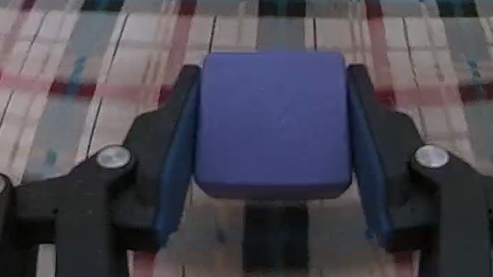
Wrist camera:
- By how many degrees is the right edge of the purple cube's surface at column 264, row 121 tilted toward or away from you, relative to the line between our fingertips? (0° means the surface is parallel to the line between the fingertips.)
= 0 deg.
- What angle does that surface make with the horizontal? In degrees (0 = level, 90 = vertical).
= 6 deg.
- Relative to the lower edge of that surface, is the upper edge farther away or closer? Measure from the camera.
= Farther away.
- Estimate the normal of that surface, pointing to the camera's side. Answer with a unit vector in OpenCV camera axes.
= (-0.05, -0.29, -0.96)
